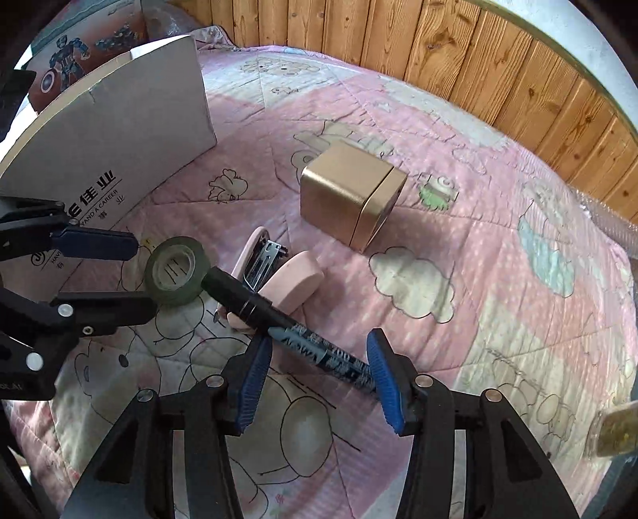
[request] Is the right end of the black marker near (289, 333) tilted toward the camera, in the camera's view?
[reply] No.
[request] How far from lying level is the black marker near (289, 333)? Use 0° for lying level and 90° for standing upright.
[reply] 19°.
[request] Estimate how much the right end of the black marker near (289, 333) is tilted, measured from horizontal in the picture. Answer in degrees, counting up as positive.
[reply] -32
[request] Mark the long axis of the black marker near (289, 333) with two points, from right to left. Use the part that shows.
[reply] (378, 383) and (205, 275)
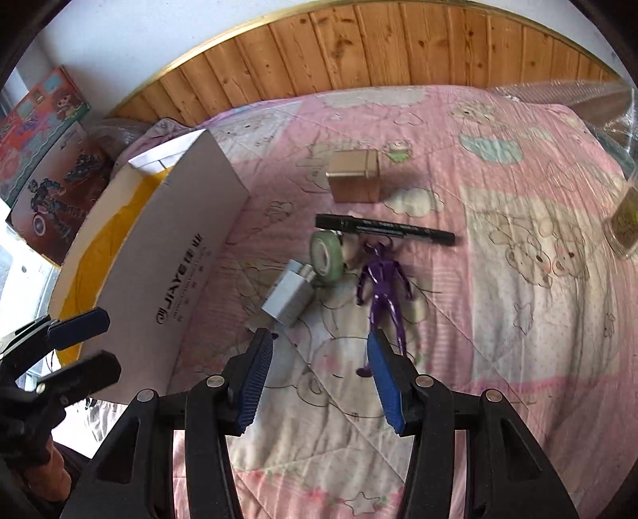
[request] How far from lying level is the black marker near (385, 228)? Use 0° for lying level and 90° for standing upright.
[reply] 15°.
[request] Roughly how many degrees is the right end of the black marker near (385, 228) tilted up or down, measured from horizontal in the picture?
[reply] 7° down.
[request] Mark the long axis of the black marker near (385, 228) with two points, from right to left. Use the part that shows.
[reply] (455, 239) and (315, 221)
